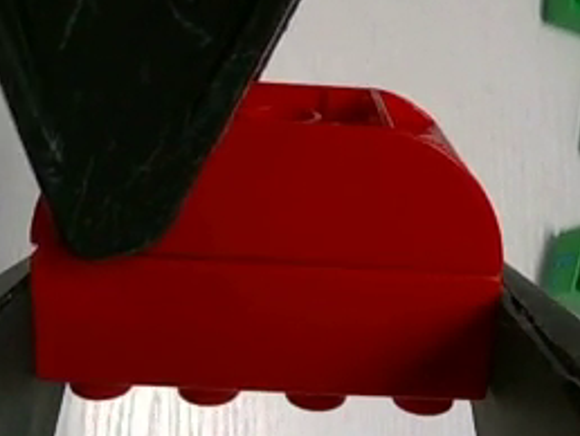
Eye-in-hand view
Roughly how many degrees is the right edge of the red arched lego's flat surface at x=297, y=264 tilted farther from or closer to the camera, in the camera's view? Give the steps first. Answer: Normal (right, down, forward): x=0.01, y=0.30, z=-0.95
Result: Farther by 1°
